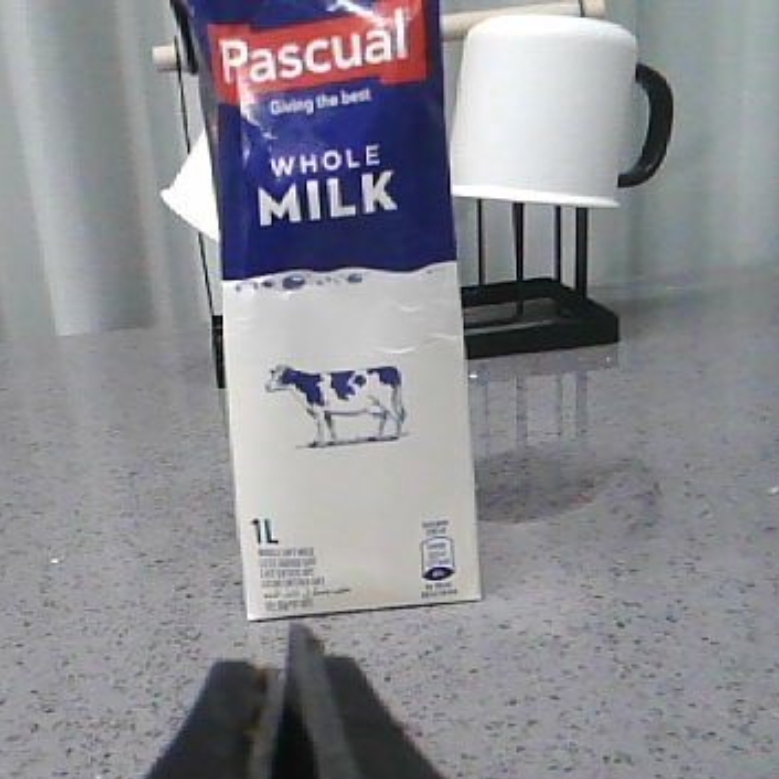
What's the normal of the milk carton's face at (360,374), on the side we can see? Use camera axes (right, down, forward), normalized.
(0.11, 0.33, -0.94)

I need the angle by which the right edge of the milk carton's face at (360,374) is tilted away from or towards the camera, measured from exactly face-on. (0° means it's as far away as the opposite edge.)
away from the camera by 5°

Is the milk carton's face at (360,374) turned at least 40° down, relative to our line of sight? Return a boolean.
false

